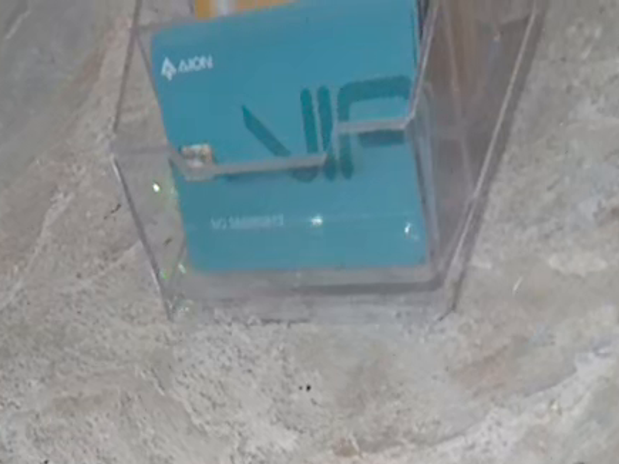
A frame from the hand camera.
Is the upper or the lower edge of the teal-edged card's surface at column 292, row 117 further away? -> Lower
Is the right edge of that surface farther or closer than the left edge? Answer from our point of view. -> Closer
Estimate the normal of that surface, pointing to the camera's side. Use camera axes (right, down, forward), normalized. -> x=-0.50, y=0.24, z=-0.84
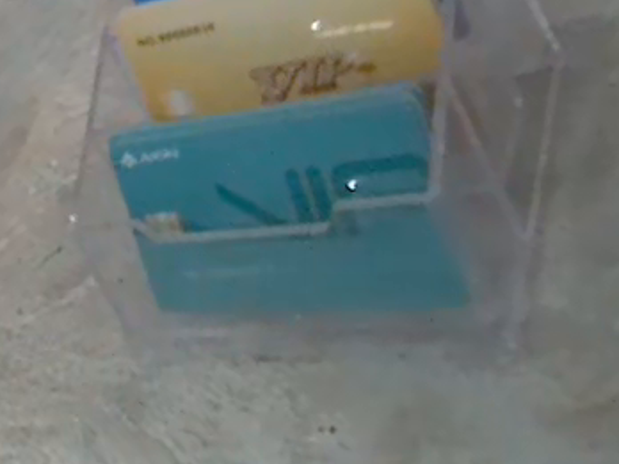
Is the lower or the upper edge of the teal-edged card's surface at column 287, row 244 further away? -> Lower
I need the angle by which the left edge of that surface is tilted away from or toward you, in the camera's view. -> Away by 31 degrees
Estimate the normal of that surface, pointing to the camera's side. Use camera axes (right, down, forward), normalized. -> x=-0.48, y=0.23, z=-0.85
